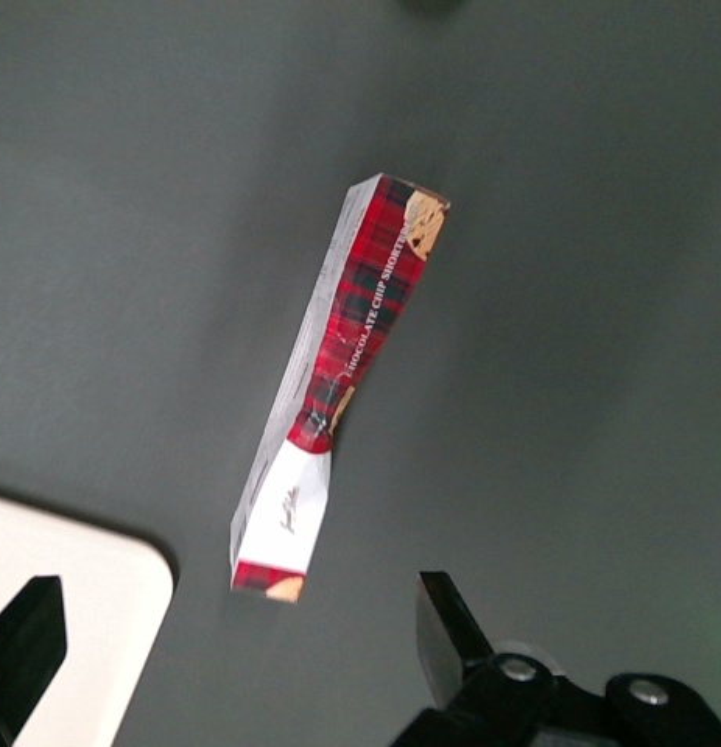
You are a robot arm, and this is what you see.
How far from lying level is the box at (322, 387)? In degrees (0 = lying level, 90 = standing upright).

4 degrees.

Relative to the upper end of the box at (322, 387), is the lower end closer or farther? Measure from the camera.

Farther.

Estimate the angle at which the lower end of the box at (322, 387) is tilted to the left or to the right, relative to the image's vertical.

To the left by 21 degrees.

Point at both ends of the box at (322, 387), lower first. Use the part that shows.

(243, 591) and (402, 180)

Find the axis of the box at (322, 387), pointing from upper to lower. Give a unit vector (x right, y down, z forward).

x=-0.36, y=0.91, z=0.19

